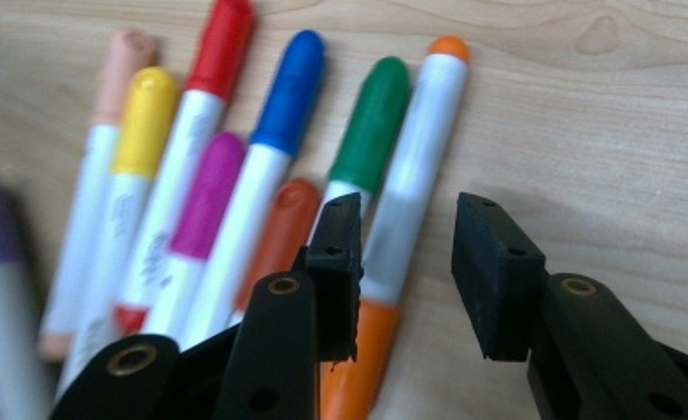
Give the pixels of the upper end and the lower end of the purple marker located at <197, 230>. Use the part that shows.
<230, 133> and <161, 337>
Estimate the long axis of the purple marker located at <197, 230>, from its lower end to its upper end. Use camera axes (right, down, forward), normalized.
x=0.28, y=-0.95, z=0.11
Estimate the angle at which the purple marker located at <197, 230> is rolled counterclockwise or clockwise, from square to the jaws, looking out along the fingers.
Clockwise by 17 deg.
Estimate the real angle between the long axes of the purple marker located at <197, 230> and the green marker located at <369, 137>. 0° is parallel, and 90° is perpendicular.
4 deg.
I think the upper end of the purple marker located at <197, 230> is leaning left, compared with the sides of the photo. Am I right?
No.
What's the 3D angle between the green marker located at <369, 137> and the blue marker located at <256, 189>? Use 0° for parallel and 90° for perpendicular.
2 deg.
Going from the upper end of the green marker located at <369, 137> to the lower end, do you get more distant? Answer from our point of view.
No.
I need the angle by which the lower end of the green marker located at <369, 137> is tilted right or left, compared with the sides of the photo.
Left by 21 deg.
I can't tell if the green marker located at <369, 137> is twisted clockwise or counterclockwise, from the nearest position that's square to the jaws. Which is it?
Clockwise.
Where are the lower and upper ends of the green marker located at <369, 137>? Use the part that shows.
<342, 211> and <399, 59>
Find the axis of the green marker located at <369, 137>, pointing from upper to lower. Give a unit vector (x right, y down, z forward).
x=-0.35, y=0.93, z=-0.13
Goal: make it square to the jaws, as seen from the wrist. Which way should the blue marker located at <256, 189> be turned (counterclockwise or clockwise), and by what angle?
Turn it counterclockwise by 21 deg.
